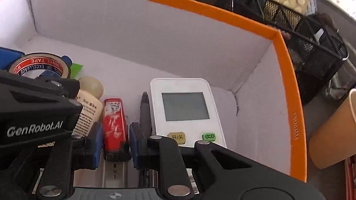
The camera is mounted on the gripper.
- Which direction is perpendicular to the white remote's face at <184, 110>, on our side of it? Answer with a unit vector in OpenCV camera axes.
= x=0.25, y=-0.55, z=-0.80
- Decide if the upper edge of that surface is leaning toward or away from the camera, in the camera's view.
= away
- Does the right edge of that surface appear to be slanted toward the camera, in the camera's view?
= no
